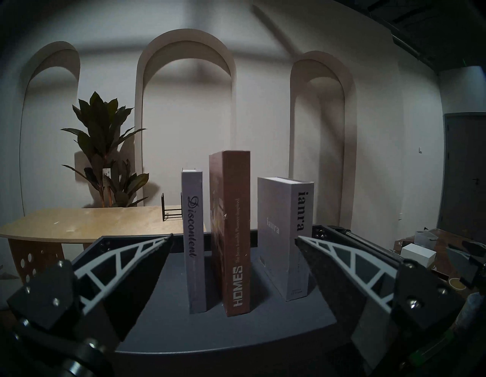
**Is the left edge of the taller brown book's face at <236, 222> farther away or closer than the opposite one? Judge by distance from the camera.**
Closer.

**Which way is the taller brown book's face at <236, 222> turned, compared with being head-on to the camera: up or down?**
Down.

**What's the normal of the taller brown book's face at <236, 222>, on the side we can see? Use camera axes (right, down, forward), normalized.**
[0.27, 0.13, -0.95]

